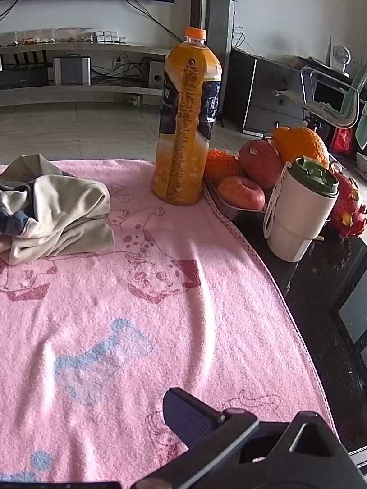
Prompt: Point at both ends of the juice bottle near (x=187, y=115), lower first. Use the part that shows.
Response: (x=171, y=204) and (x=196, y=27)

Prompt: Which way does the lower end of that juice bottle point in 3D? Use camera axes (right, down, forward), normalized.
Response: [-0.23, 0.79, 0.57]

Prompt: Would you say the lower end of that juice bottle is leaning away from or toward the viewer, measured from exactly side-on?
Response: Away.

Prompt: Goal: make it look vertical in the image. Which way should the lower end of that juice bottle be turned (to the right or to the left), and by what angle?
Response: Turn it 8 deg right.

